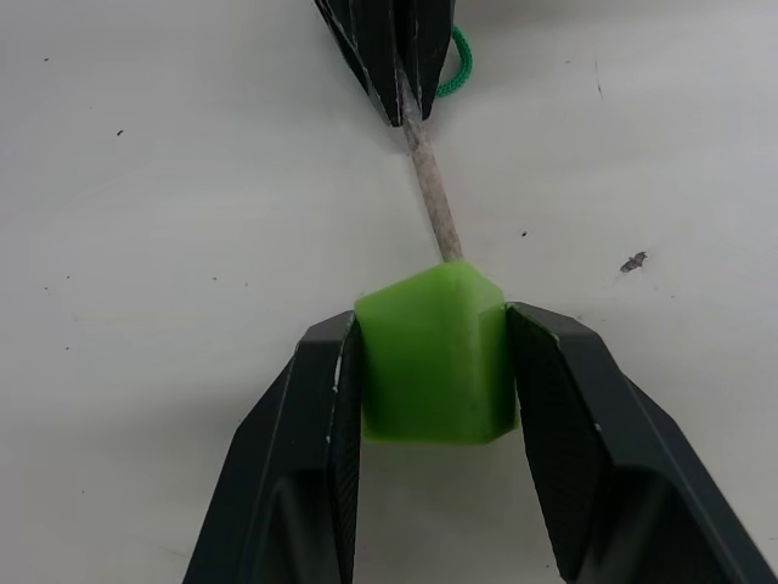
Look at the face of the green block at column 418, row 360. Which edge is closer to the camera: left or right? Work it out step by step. Normal (right, down, forward): x=-0.56, y=-0.03, z=-0.83
Result: The right edge.
